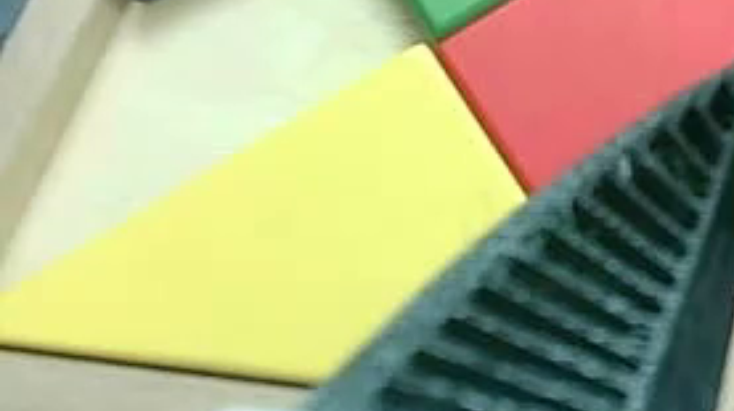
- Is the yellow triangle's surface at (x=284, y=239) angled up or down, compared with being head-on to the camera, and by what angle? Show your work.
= Normal (right, down, forward): [-0.27, -0.33, -0.91]
Result: 19° up
